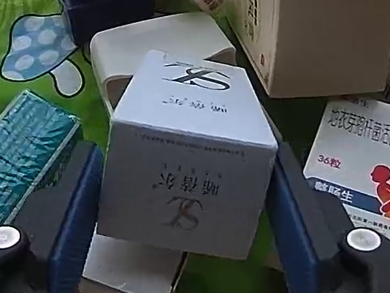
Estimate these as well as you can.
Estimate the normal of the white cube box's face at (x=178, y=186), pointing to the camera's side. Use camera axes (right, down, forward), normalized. (-0.07, 0.33, -0.94)
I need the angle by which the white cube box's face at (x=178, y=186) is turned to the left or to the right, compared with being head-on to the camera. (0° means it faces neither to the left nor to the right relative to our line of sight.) to the left by 7 degrees
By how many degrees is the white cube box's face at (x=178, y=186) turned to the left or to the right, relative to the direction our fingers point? to the left by 7 degrees
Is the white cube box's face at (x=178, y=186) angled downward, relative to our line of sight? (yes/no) yes
